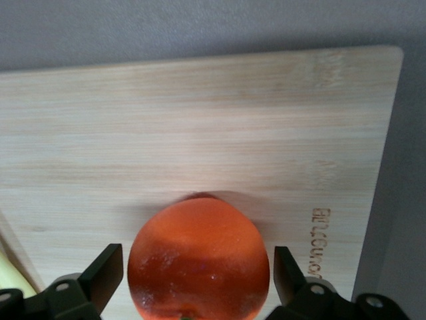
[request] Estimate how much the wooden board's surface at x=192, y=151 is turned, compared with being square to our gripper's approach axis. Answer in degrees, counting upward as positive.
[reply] -19
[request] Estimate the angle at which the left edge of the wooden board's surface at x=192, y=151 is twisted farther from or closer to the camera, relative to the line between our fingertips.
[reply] 8° farther
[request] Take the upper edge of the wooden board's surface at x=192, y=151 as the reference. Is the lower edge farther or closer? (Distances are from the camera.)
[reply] farther
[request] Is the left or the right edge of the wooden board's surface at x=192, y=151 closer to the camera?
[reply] right
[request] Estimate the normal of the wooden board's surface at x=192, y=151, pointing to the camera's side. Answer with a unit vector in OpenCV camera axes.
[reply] (-0.14, 0.40, -0.91)
